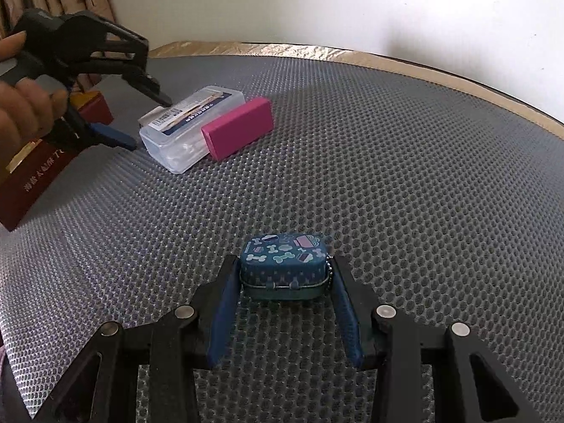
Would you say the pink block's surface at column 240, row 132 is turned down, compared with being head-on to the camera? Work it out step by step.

Normal (right, down, forward): x=0.61, y=0.48, z=-0.63
Result: Yes.

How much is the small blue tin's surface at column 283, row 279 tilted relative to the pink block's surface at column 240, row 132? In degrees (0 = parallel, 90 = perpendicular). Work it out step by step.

Normal (right, down, forward): x=-0.06, y=0.35, z=-0.94
Other normal: x=0.61, y=0.48, z=-0.63
Result: 44°.

